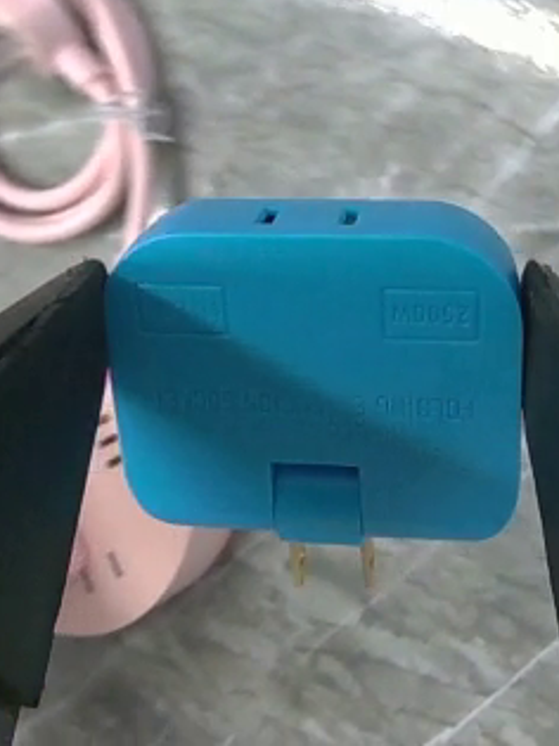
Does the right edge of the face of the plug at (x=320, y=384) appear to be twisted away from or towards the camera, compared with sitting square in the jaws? Towards.
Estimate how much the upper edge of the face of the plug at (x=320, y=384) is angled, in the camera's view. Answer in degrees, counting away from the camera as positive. -30
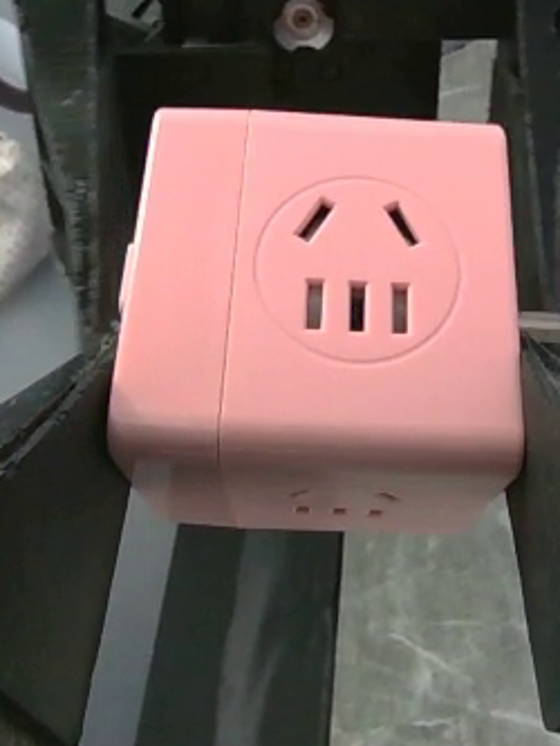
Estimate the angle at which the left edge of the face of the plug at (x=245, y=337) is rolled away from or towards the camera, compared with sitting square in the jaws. Towards by 4 degrees.
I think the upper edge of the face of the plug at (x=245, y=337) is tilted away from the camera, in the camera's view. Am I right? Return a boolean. True
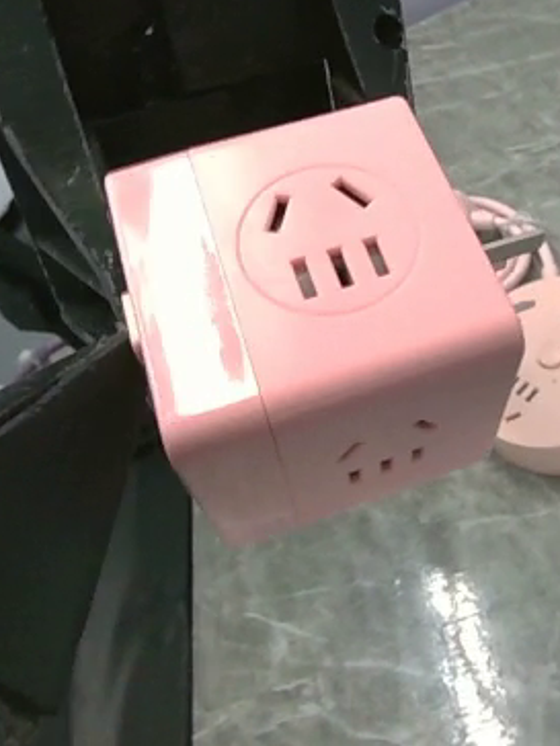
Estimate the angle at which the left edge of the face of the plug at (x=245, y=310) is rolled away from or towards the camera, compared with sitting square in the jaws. Towards by 1 degree.
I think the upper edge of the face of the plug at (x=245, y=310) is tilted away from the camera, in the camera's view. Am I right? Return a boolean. True
